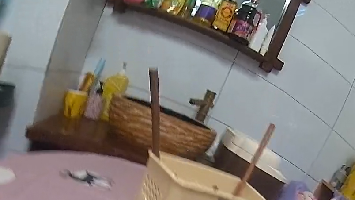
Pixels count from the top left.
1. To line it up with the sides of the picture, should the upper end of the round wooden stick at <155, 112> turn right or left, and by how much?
Turn it 2 degrees right
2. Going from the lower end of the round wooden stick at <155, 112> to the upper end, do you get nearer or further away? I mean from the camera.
Nearer
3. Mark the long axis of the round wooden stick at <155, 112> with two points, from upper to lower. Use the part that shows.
<153, 67> and <156, 157>
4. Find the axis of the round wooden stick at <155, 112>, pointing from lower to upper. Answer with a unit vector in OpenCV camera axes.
x=0.02, y=-0.99, z=-0.13
